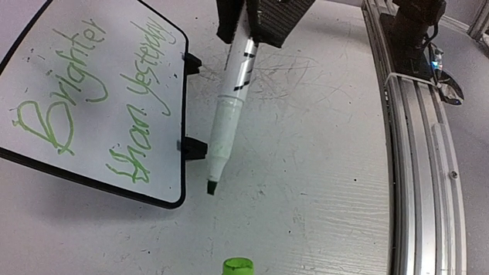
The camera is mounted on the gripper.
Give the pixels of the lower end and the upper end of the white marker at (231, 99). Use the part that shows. (210, 194) and (254, 4)
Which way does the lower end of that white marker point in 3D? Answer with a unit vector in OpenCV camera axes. (-0.22, 0.98, -0.04)
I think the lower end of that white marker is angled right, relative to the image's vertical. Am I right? no
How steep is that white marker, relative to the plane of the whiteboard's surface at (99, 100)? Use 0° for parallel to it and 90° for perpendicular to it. 33°
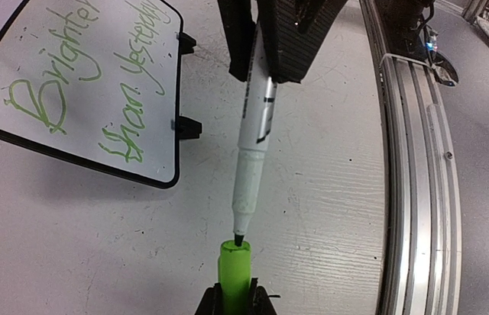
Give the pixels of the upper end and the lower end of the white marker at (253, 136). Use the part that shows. (265, 26) and (240, 245)
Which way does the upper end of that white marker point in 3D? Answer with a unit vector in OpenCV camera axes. (0.11, -0.99, -0.12)
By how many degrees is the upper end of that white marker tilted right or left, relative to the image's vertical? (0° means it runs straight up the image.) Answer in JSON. {"direction": "right", "degrees": 6}
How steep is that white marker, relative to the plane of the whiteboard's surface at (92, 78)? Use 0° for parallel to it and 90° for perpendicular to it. 29°
